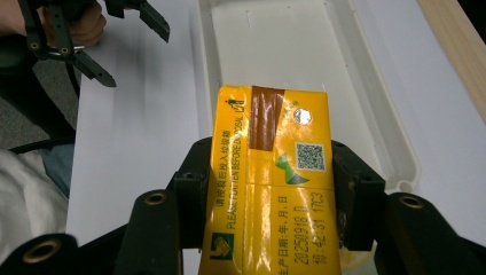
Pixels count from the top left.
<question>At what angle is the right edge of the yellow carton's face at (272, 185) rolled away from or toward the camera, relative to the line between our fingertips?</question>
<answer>1 deg away from the camera.</answer>
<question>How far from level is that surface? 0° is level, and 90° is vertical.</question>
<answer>2 deg.</answer>
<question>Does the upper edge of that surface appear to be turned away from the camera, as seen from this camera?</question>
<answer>Yes.</answer>
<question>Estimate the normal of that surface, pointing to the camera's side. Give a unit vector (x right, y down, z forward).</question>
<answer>x=0.02, y=-0.35, z=-0.94</answer>
